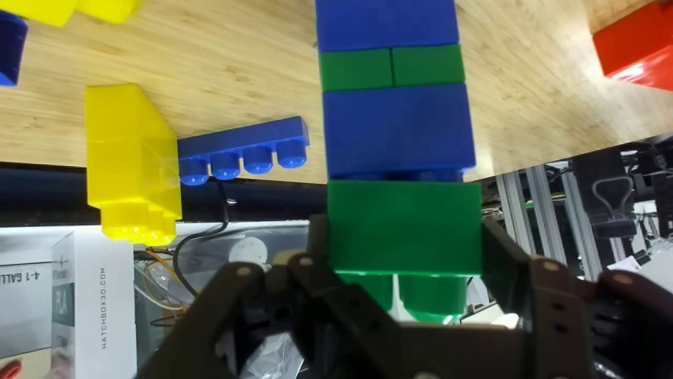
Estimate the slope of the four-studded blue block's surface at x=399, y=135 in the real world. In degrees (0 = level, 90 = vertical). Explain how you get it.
Normal (right, down, forward): [-0.07, -0.16, -0.99]
Up: [0.14, 0.97, -0.20]
Result: 88°.
